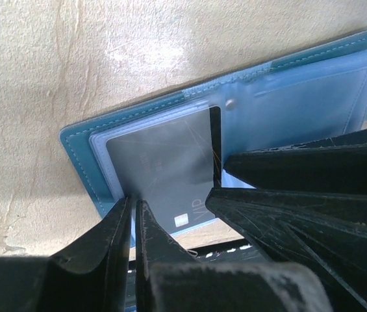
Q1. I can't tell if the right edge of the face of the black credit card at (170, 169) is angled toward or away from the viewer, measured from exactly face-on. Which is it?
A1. Away.

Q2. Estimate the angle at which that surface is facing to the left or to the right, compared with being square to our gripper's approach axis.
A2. Right by 14 deg.

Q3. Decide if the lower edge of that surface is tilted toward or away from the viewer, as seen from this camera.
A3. Away.

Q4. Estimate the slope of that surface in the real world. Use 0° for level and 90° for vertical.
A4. 4 deg.

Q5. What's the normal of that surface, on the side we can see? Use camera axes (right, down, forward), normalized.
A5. (0.34, 0.57, -0.75)

